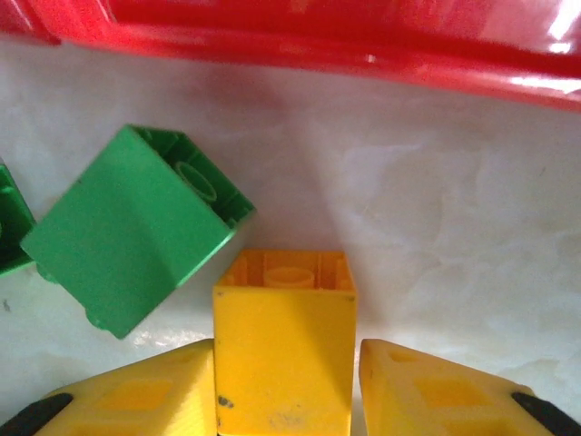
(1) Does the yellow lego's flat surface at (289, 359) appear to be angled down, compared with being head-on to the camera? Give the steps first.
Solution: Normal (right, down, forward): [-0.06, 0.12, -0.99]
Result: yes
